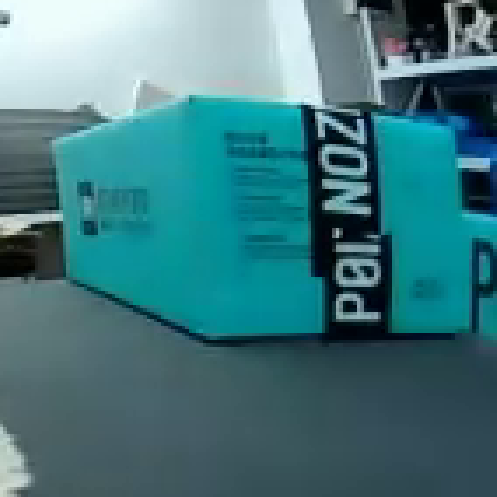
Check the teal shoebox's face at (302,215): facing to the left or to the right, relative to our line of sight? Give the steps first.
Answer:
Normal (right, down, forward): x=0.48, y=0.08, z=-0.87
Result: Right.
